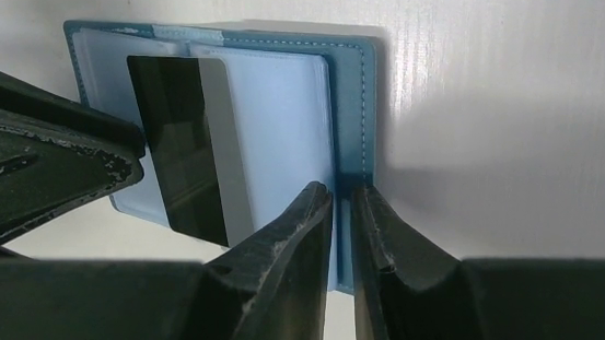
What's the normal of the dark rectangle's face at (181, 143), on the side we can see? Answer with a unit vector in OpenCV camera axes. [-0.50, 0.42, -0.76]
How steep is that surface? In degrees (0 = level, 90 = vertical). 0 deg
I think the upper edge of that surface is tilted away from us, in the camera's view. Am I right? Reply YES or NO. NO
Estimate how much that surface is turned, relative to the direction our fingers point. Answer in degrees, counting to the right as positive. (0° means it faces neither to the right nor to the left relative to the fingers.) -27
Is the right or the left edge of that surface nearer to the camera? right
